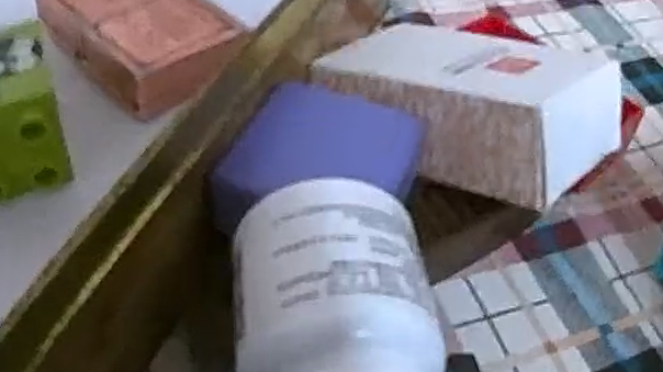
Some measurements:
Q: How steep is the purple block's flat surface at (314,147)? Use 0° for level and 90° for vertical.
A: 4 degrees
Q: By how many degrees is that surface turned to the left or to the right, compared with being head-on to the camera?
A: Right by 2 degrees
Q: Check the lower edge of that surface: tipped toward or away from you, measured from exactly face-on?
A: Toward
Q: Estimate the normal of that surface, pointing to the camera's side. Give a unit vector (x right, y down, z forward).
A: (0.04, -0.68, -0.74)
